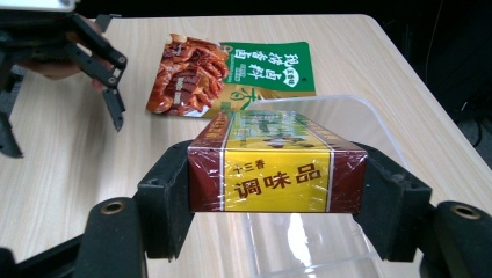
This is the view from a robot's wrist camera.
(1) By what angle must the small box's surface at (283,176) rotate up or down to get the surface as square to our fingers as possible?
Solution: Turn it down by 5 degrees
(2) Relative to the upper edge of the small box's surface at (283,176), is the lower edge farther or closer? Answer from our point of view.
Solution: Farther
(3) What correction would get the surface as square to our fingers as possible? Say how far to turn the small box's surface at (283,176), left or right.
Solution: Turn it left by 1 degree
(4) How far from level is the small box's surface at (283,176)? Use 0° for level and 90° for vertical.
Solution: 46 degrees
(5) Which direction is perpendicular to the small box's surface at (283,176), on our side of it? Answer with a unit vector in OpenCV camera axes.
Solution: [0.02, 0.22, -0.97]
